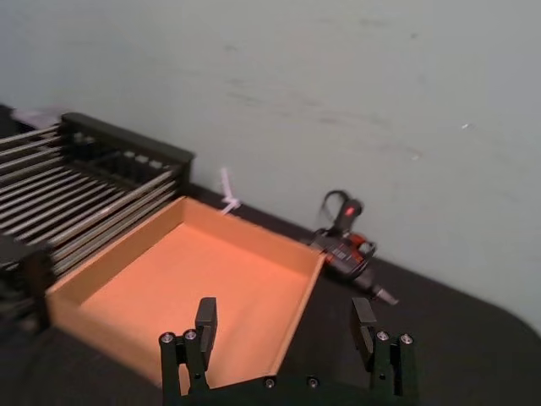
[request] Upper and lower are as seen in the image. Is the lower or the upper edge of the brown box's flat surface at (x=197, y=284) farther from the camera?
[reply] upper
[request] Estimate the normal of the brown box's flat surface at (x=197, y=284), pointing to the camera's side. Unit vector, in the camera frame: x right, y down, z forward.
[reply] [0.20, -0.84, -0.50]
